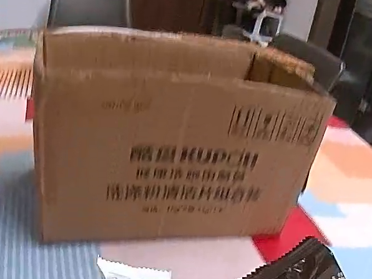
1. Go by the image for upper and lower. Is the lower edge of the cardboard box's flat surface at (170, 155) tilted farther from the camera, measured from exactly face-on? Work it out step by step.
Normal (right, down, forward): x=0.27, y=0.47, z=-0.84
Result: yes
